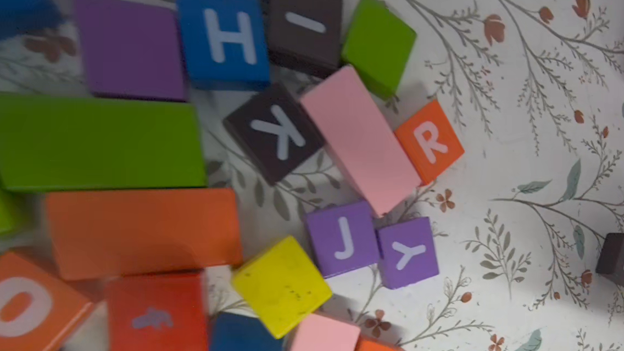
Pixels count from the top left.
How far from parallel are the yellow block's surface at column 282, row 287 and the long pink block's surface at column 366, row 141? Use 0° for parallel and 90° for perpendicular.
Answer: 1°
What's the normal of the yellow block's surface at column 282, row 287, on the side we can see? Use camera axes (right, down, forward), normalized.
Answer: (0.17, -0.12, -0.98)
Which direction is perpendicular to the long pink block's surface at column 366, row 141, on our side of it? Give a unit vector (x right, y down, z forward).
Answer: (0.15, -0.11, -0.98)
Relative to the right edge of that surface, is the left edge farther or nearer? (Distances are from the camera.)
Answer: nearer
